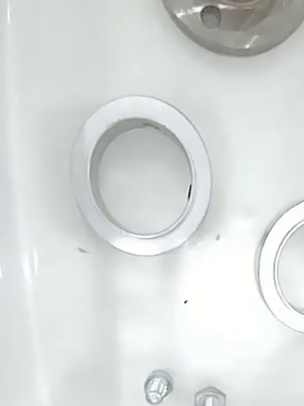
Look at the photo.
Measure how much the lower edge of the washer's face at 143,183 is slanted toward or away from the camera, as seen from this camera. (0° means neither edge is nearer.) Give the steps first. Normal (right, down, forward): x=-0.07, y=-0.01, z=-1.00
Result: 3 degrees toward the camera
